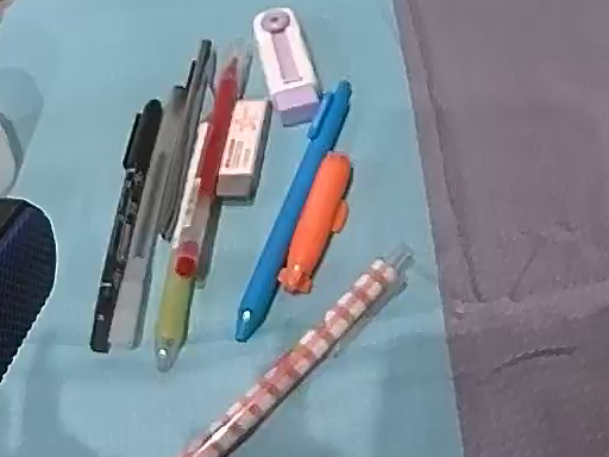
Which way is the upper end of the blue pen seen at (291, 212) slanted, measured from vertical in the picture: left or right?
Right
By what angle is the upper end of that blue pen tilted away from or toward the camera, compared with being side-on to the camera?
33° away
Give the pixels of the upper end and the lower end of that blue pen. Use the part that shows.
(342, 81) and (239, 343)
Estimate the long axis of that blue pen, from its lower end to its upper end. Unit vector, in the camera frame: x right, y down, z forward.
x=0.30, y=-0.80, z=0.52
